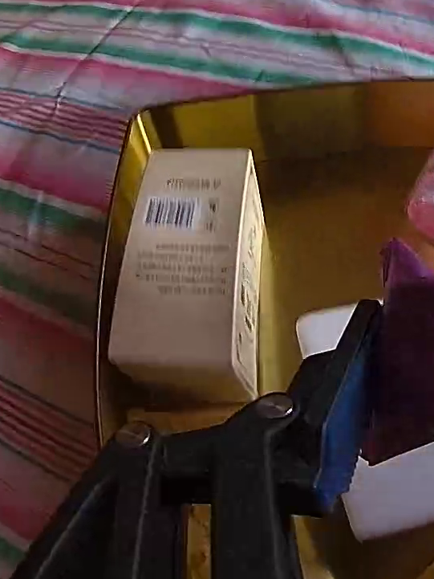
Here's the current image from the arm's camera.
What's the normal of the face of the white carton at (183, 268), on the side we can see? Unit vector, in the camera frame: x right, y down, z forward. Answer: (-0.22, -0.43, -0.88)
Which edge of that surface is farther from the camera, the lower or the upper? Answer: upper
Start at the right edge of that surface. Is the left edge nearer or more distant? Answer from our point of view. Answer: more distant
